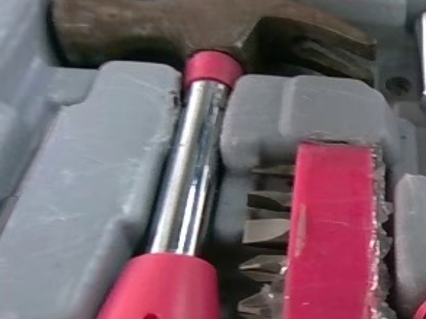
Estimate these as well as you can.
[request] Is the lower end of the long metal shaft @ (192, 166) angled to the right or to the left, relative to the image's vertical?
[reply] To the left.
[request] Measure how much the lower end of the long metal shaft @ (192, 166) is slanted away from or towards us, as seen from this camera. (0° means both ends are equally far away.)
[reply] 36° towards us.
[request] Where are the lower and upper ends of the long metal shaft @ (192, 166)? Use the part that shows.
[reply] (174, 254) and (210, 80)
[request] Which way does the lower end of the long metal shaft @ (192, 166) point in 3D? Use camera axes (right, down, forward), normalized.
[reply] (-0.14, 0.80, -0.59)
